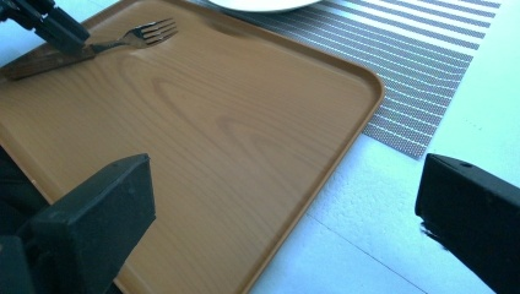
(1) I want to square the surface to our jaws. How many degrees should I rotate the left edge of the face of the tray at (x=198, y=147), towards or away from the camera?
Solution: turn it 6 degrees towards the camera
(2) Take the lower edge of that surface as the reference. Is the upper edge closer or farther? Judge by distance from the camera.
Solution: farther
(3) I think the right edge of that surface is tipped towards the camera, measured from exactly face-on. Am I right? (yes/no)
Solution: yes
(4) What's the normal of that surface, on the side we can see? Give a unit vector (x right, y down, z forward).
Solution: [-0.09, -0.55, -0.83]
